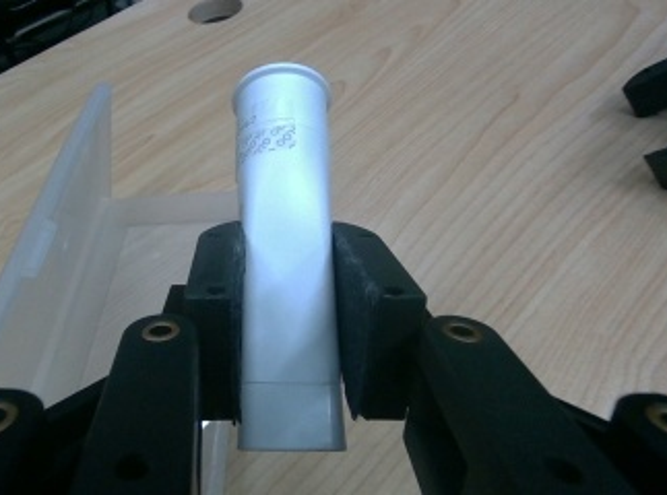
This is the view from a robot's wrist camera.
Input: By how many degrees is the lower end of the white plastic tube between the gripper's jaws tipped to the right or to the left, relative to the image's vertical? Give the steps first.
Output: Ends: lower (x=293, y=448); upper (x=283, y=63)
Result: right by 1 degree
